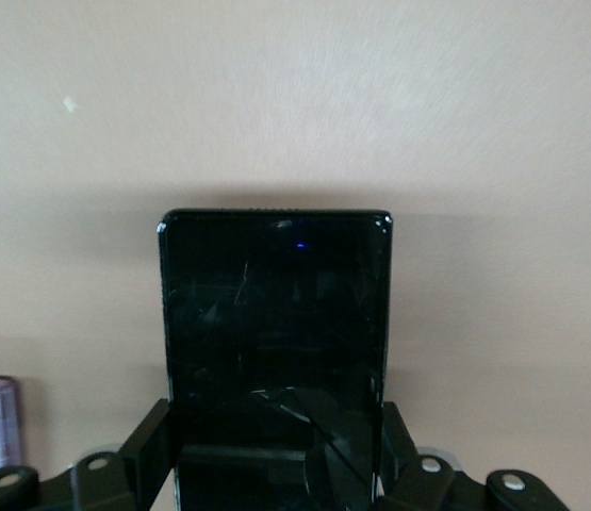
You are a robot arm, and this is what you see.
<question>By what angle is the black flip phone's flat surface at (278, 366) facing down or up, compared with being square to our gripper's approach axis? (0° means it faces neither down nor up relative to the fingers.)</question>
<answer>5° down</answer>
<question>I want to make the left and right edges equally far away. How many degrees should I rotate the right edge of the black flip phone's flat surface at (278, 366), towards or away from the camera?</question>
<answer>turn it 7° away from the camera</answer>
